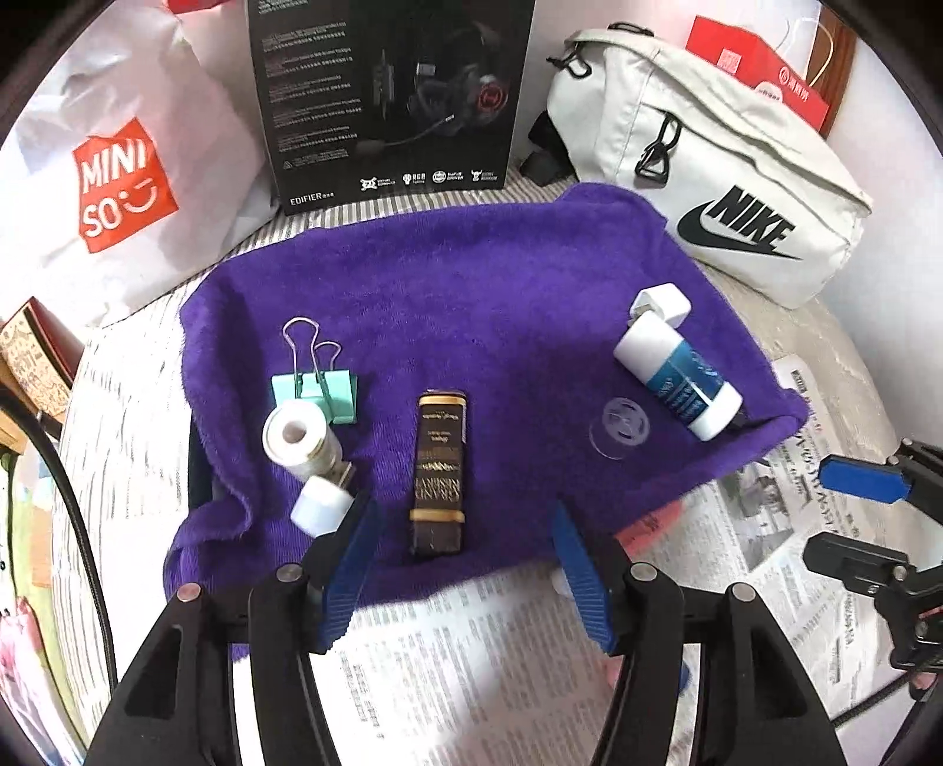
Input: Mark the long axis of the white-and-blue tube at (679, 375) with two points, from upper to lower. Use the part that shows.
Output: (630, 326) and (726, 426)
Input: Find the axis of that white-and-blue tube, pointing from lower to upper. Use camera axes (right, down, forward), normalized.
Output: (-0.64, -0.69, 0.35)
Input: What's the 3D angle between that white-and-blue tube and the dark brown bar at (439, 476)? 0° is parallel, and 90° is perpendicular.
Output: 41 degrees.
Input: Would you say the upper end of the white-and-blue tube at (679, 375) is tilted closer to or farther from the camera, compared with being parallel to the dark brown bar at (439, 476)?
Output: Closer.
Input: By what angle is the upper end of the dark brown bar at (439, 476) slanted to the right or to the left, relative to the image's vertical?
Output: Right by 3 degrees.
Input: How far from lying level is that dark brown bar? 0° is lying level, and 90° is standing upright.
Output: 3 degrees.
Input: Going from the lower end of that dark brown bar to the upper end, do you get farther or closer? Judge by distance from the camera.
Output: Farther.
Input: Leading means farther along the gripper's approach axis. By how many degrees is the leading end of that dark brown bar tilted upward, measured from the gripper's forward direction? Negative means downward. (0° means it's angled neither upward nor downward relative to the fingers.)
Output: 45
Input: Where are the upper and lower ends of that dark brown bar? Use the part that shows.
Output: (444, 390) and (436, 562)
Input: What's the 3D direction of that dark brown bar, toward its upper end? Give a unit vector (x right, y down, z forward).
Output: (0.01, -0.83, 0.56)
